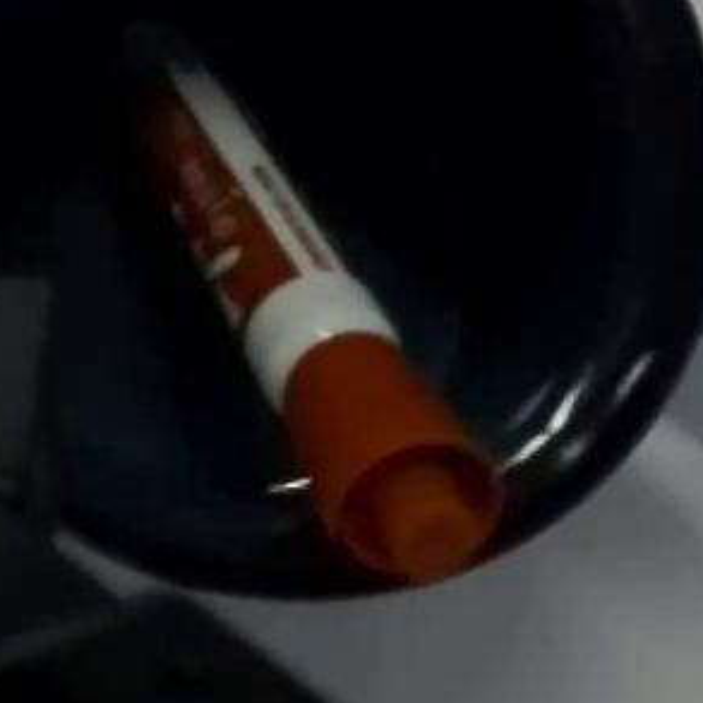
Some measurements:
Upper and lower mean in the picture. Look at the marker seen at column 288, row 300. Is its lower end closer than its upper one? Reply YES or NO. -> YES
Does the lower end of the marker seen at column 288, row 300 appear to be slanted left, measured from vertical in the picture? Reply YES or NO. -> NO
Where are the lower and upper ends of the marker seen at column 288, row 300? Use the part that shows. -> column 445, row 577 and column 137, row 33
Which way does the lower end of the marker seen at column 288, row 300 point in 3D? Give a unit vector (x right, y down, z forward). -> (0.34, 0.57, -0.75)
